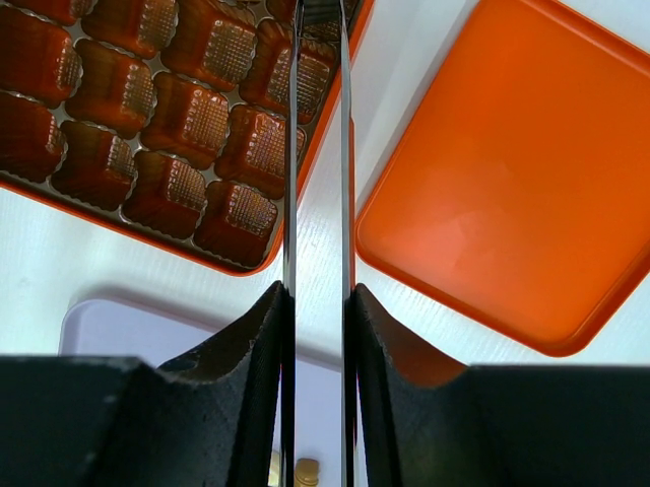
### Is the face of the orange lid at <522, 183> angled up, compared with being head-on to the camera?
no

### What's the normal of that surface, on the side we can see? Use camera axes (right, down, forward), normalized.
(-0.05, 0.29, -0.96)

